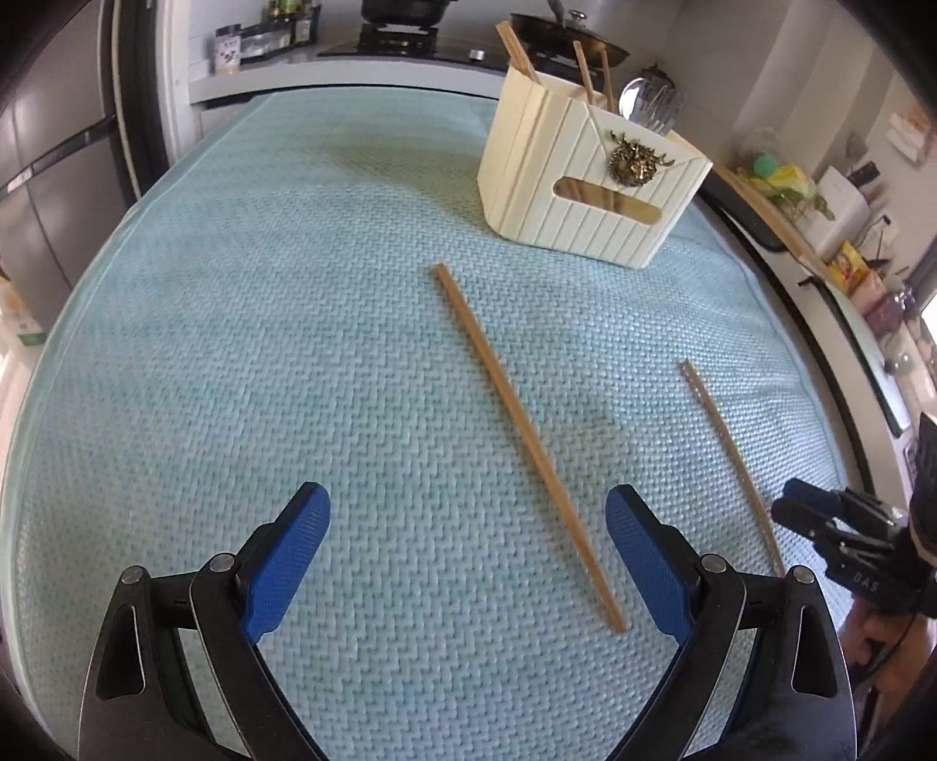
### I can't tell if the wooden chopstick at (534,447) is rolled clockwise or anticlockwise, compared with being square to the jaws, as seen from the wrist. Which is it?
Anticlockwise.

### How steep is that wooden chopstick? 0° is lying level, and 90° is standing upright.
0°.

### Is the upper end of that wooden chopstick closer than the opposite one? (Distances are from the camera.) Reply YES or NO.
NO

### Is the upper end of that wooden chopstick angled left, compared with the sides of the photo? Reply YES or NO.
YES

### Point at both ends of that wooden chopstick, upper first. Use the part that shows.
(437,264) and (623,632)

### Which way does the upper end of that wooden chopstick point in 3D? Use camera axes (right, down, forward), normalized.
(-0.39, -0.81, 0.43)

